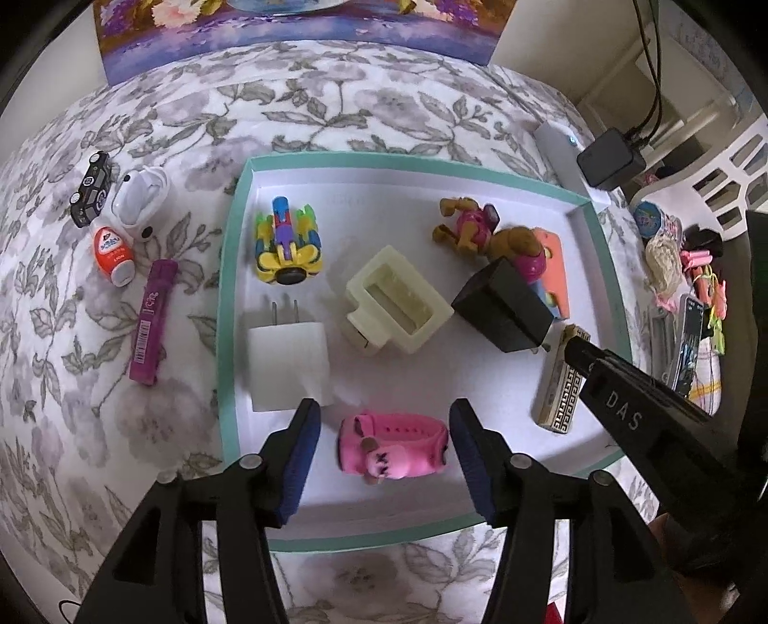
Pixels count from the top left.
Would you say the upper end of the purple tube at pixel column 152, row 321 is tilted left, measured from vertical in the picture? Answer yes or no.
No.
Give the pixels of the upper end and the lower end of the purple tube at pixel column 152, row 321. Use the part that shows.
column 168, row 258 and column 142, row 385
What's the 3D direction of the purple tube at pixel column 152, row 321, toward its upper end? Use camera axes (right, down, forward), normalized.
(0.08, -0.96, 0.28)
